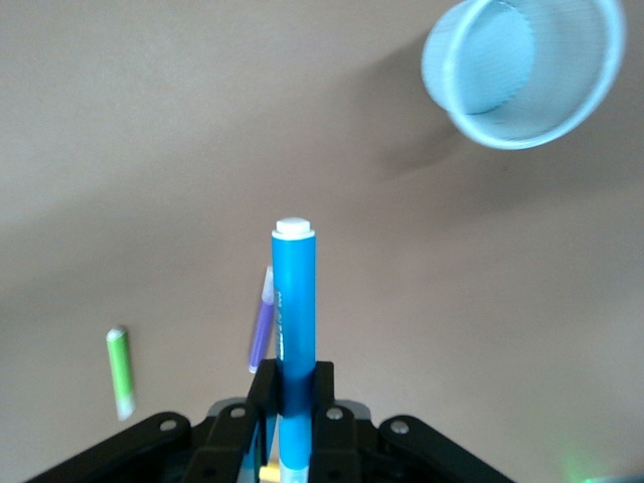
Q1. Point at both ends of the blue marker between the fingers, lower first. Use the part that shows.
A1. (297, 482) and (292, 218)

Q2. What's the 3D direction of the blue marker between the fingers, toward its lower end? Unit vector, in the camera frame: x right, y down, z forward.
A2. x=0.00, y=0.98, z=0.21

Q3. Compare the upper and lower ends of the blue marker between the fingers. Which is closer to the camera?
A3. upper

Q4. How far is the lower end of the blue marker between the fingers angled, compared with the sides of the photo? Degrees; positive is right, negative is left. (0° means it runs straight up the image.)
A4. 1

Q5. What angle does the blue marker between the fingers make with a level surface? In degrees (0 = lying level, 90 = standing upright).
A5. 14°

